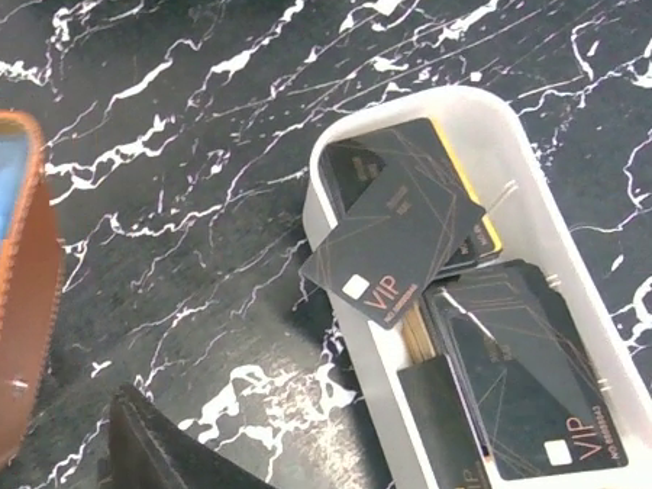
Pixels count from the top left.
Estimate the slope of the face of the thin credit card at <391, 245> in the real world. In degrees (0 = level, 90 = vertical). 7°
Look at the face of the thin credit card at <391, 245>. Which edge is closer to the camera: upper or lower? lower
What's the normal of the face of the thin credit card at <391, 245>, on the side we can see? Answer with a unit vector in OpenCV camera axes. [0.23, -0.37, -0.90]
